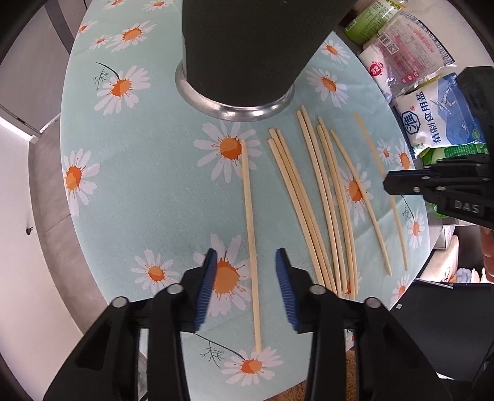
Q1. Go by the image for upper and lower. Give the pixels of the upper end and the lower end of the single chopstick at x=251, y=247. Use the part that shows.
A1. x=243, y=139 and x=260, y=353

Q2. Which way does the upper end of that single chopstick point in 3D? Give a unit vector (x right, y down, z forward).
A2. x=-0.08, y=-0.99, z=0.08

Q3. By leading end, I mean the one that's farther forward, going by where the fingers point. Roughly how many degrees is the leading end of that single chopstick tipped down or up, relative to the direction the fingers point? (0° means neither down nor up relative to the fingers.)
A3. 72 deg up

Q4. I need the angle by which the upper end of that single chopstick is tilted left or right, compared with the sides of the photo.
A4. 4 deg left

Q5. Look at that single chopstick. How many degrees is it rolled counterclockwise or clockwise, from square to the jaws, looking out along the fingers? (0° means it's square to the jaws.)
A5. 5 deg counterclockwise

